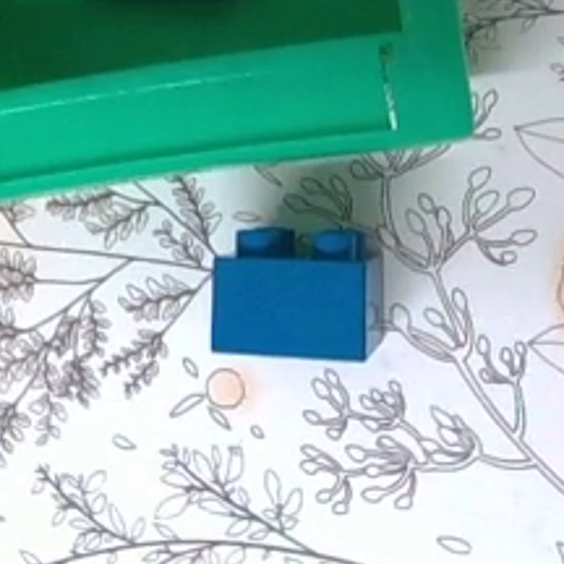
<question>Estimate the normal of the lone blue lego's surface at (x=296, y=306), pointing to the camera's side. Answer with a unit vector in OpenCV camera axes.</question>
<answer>x=-0.20, y=0.09, z=-0.98</answer>
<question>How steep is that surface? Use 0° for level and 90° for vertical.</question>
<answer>0°</answer>
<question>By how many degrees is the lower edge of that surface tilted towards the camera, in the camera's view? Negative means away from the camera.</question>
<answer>-6</answer>
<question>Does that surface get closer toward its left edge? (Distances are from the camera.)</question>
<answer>No</answer>
